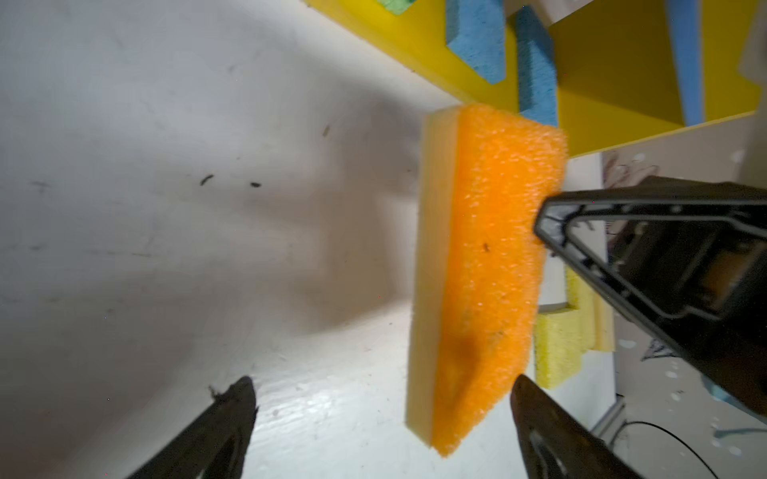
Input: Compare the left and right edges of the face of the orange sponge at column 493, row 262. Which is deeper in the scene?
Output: the right edge
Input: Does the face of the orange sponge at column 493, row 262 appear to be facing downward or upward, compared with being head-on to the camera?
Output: down
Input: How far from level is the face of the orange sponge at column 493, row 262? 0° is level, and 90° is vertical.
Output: 14°
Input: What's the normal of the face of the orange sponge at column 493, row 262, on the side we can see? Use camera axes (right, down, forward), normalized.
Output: [0.59, 0.18, -0.79]
